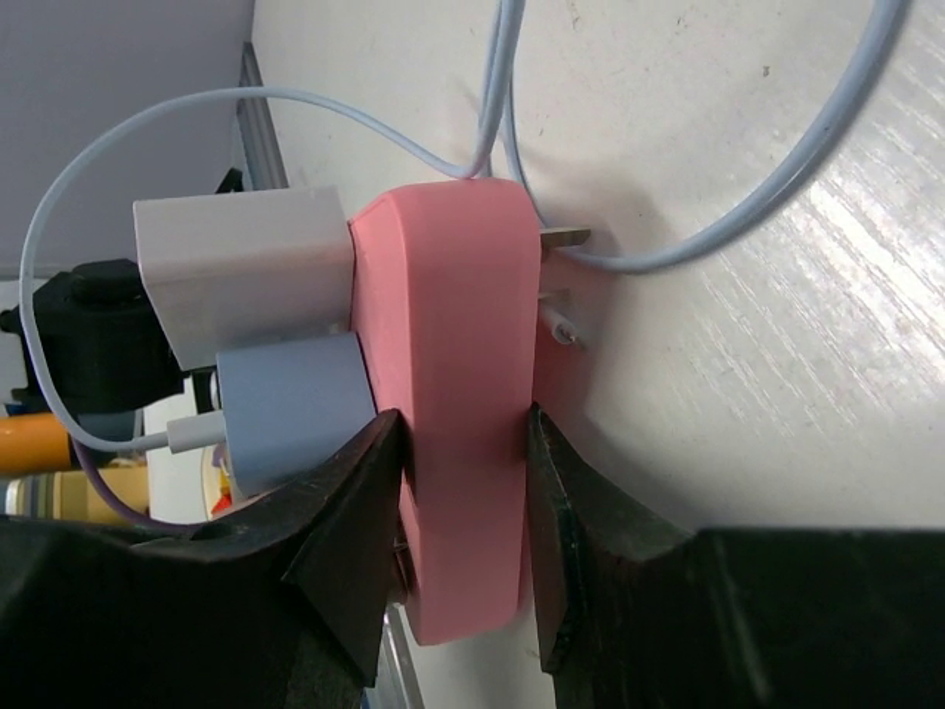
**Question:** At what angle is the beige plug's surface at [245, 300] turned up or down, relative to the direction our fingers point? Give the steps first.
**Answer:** Normal (right, down, forward): x=0.32, y=0.81, z=-0.49
Fingers: x=0.02, y=-0.77, z=0.64
Result: 9 degrees down

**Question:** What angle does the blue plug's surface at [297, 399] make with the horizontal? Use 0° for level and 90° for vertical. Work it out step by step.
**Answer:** Normal (right, down, forward): x=0.10, y=-0.44, z=-0.89
Up: x=-0.88, y=0.06, z=-0.48
Result: 72 degrees

